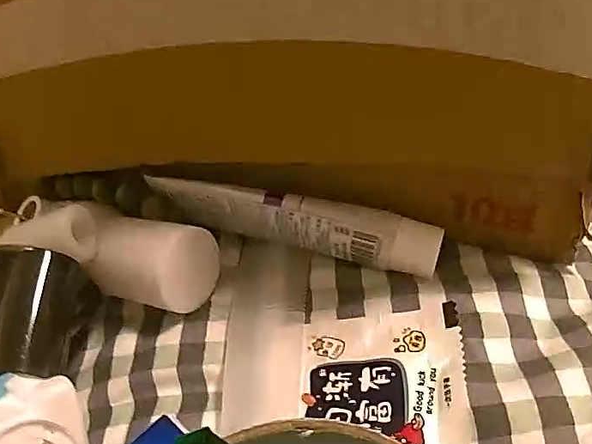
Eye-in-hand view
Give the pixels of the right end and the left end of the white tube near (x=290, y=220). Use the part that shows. (x=438, y=259) and (x=141, y=194)
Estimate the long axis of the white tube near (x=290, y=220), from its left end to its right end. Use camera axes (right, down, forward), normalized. (0.95, 0.22, -0.23)
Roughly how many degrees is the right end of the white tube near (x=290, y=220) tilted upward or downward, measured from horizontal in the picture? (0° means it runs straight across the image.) 12 degrees down
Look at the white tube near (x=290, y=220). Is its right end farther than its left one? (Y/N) N
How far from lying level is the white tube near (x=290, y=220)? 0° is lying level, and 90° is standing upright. 13 degrees
